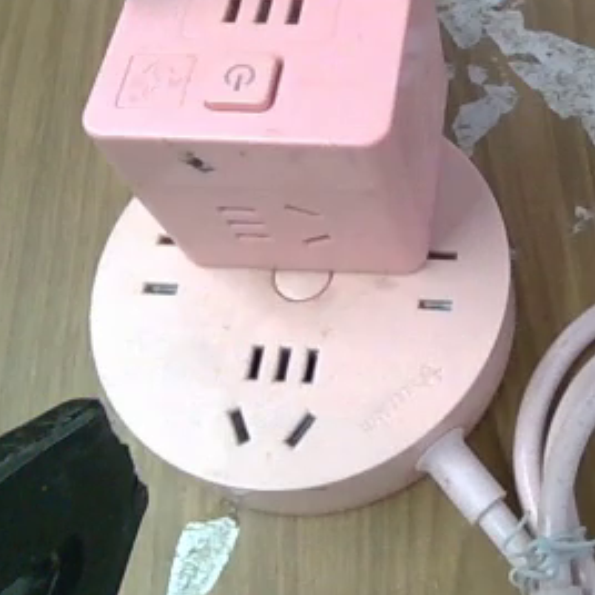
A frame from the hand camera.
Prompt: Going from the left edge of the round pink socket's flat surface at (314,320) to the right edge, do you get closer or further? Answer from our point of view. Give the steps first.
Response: Normal (right, down, forward): x=-0.23, y=-0.35, z=-0.91
Result: closer

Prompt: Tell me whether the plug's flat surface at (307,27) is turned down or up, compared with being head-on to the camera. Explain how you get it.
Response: Normal (right, down, forward): x=-0.23, y=-0.37, z=-0.90
Result: up

